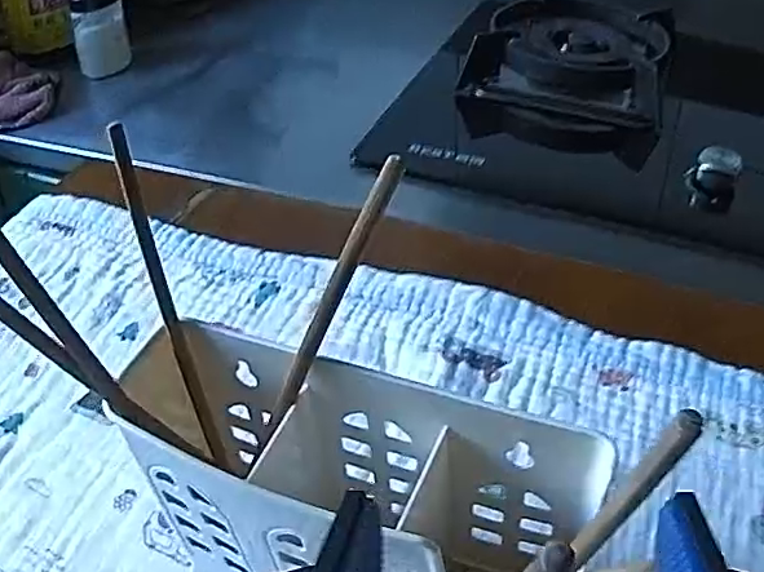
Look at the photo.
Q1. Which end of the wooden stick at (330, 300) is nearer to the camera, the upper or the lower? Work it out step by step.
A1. Ends: lower (266, 446); upper (398, 156)
Axis, upper to lower (right, down, forward): (-0.39, 0.78, 0.49)
Result: upper

